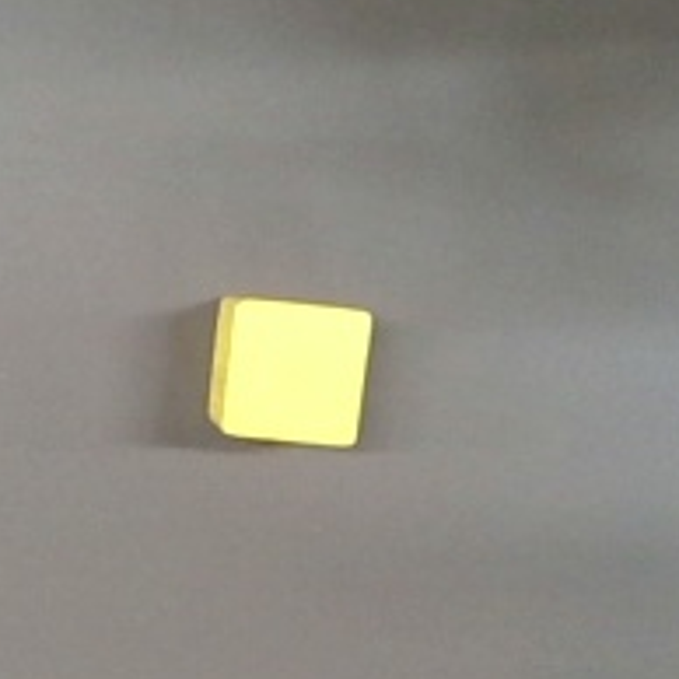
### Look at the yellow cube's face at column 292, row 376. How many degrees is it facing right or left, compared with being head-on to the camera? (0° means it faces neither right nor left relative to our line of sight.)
Right by 10°.

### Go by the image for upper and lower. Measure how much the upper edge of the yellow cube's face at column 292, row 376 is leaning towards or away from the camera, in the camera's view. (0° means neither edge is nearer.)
Towards by 4°.

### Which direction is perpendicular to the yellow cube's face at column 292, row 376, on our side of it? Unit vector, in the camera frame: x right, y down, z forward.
[0.21, 0.04, -0.98]

